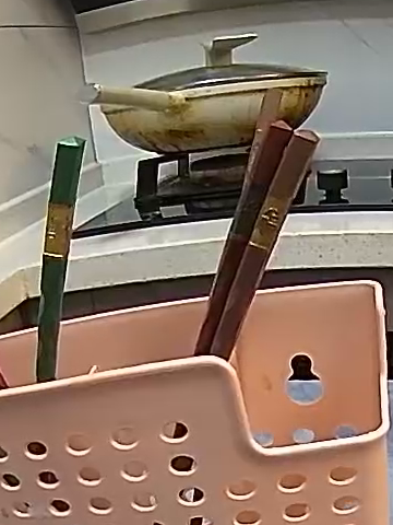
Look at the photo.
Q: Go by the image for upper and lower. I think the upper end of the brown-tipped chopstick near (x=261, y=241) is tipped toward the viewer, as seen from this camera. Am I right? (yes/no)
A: yes
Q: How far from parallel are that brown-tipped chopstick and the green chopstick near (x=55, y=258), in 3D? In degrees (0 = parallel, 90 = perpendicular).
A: 7 deg
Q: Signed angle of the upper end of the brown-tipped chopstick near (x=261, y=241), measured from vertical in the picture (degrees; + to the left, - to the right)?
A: -22
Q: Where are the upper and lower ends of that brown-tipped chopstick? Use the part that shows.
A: (x=308, y=130) and (x=218, y=355)
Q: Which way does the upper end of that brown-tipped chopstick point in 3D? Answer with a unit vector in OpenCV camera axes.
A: x=0.27, y=-0.89, z=-0.38
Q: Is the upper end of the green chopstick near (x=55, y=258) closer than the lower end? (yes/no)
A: yes
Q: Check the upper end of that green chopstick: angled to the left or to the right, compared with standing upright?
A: to the right
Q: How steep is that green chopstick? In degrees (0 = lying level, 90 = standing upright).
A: 65 deg
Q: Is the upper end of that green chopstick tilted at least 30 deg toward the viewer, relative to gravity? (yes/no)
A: no
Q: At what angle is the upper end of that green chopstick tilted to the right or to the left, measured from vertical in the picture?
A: 6 deg to the right
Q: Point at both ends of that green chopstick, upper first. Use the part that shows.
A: (x=72, y=137) and (x=46, y=381)
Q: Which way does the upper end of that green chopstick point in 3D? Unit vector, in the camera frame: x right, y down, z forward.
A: x=0.19, y=-0.86, z=-0.47
